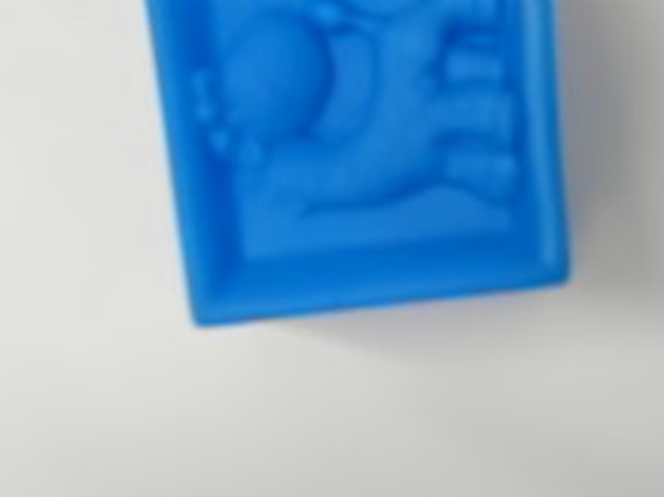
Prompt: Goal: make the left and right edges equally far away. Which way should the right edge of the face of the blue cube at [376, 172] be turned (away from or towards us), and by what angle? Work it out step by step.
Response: Normal (right, down, forward): (-0.09, -0.04, -1.00)
Result: Turn it away from us by 4°.

